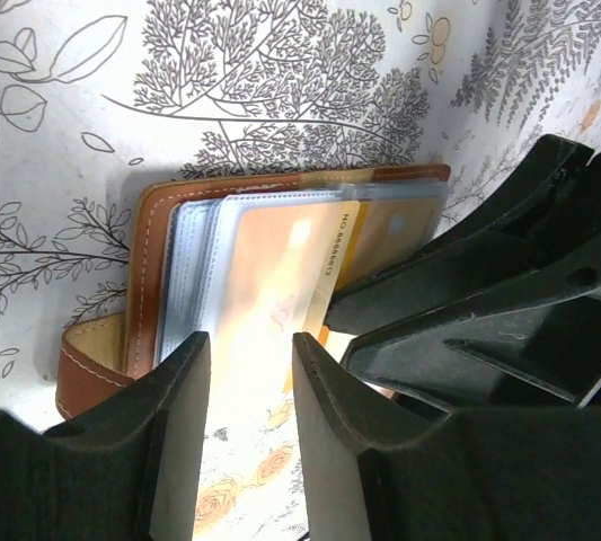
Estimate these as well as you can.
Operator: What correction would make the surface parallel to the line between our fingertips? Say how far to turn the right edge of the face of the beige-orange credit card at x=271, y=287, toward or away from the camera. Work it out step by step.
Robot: Normal (right, down, forward): x=0.65, y=0.49, z=-0.59
Line between the fingertips: x=1.00, y=0.00, z=0.08
Result: Turn it toward the camera by 37°.
